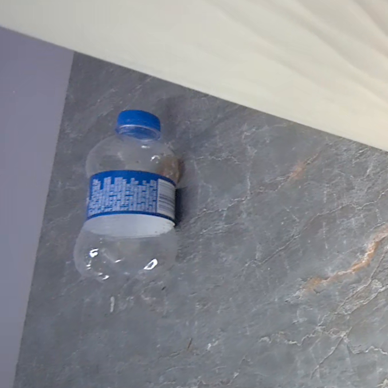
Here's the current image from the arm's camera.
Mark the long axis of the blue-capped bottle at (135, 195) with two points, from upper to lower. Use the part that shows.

(141, 110) and (129, 280)

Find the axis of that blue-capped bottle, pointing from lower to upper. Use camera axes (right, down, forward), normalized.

[0.02, -0.89, 0.46]

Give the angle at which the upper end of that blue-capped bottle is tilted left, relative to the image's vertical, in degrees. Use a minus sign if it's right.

-4

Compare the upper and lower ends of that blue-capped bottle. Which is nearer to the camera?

Lower.

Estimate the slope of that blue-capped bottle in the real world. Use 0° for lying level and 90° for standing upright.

5°.

